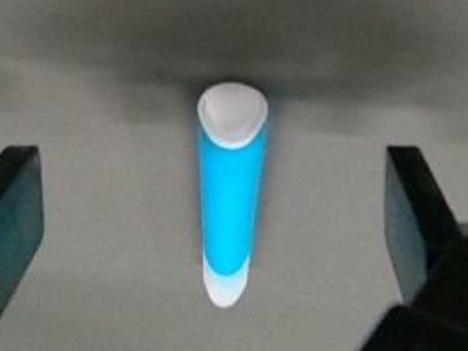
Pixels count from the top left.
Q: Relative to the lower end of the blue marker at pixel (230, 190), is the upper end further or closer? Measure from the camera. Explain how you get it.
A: Ends: upper (235, 82); lower (225, 308)
Axis, lower to upper (right, down, forward): [0.02, -0.43, -0.90]
Result: closer
